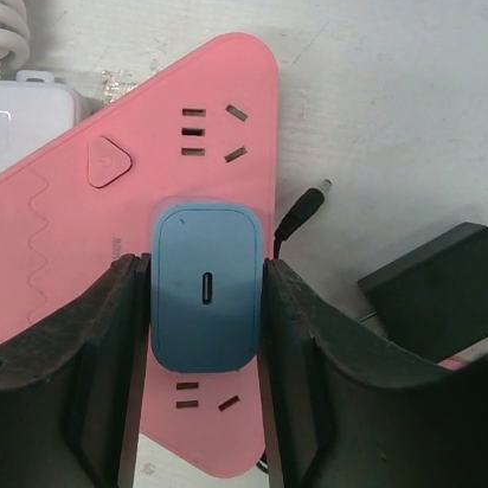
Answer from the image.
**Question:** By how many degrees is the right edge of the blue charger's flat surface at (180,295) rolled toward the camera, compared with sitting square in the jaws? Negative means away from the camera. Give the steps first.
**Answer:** Normal (right, down, forward): x=0.13, y=0.11, z=-0.99
Line between the fingertips: x=1.00, y=0.00, z=0.07
Result: -4

